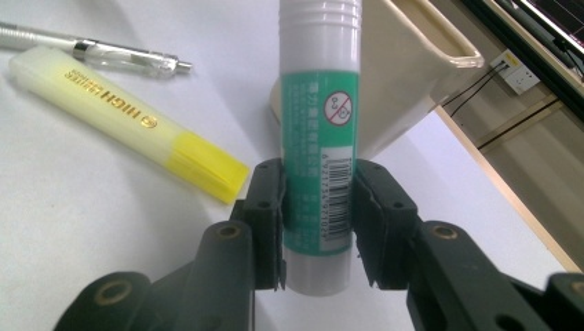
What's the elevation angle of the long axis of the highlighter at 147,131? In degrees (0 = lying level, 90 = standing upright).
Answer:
1 deg.
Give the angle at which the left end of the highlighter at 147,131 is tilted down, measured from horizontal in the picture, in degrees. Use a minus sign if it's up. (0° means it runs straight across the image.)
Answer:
-30
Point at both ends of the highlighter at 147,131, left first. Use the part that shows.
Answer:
16,54 and 242,186
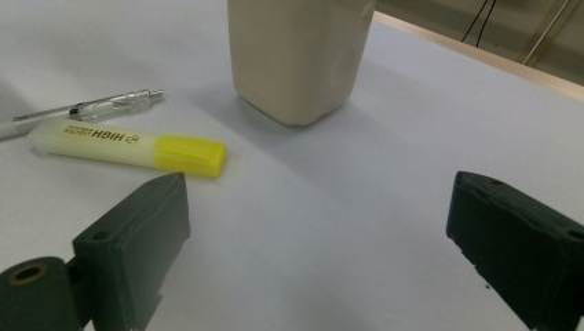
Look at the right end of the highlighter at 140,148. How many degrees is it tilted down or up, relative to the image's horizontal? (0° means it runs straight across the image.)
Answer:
9 deg down.
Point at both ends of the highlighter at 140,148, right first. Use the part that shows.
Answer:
225,161 and 30,131
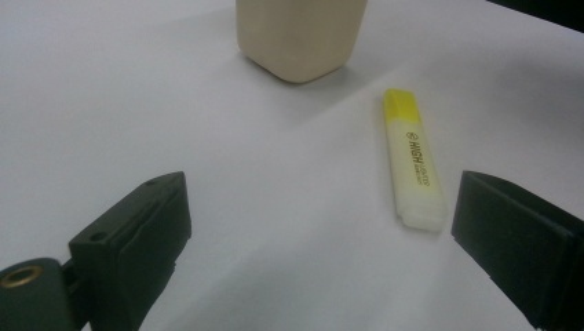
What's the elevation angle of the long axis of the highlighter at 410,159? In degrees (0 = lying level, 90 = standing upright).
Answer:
0 deg.
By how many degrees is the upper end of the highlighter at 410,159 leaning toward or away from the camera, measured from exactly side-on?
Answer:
47 deg away.
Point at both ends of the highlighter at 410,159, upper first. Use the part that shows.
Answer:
395,88 and 426,232
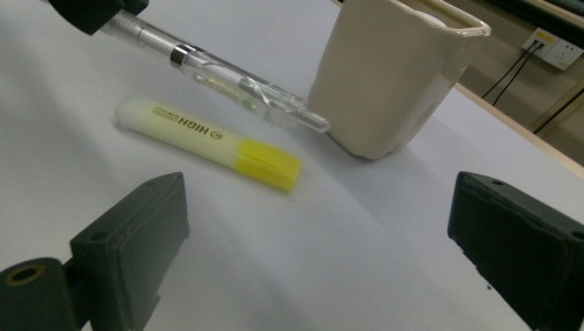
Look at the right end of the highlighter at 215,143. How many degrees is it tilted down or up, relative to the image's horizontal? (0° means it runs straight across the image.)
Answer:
22 deg down.
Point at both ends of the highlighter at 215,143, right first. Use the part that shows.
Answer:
298,177 and 118,104
